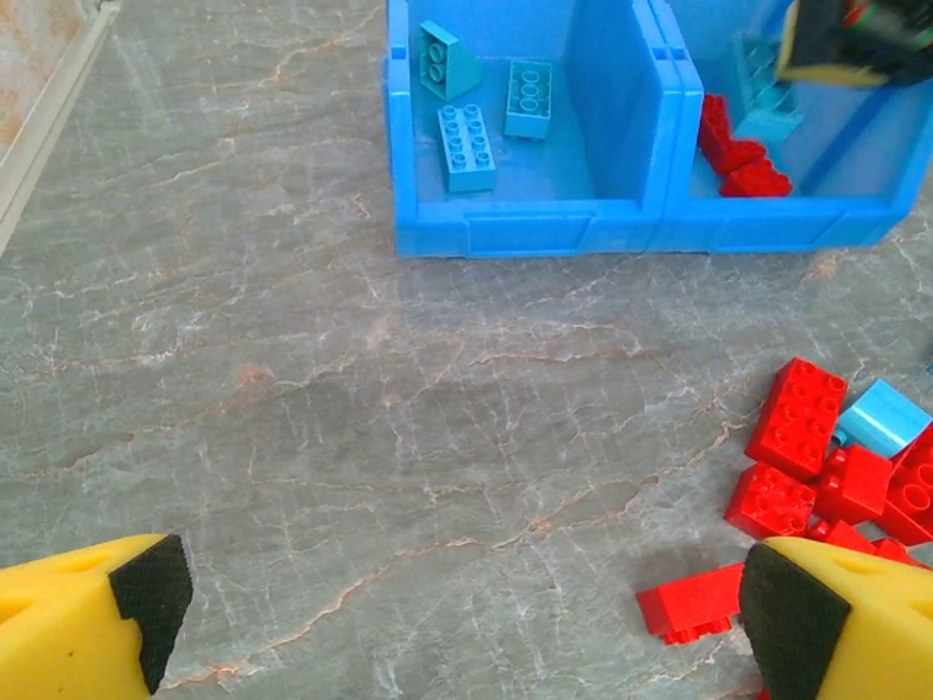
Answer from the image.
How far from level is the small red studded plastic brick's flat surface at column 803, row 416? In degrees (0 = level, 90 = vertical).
3°.
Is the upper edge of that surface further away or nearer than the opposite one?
Further away.
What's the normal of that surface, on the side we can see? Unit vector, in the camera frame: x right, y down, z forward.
[0.02, -0.51, -0.86]
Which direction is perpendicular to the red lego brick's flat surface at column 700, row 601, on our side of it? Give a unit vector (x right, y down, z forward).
[0.05, -0.47, -0.88]
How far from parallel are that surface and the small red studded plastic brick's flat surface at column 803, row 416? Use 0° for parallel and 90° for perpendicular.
3°.
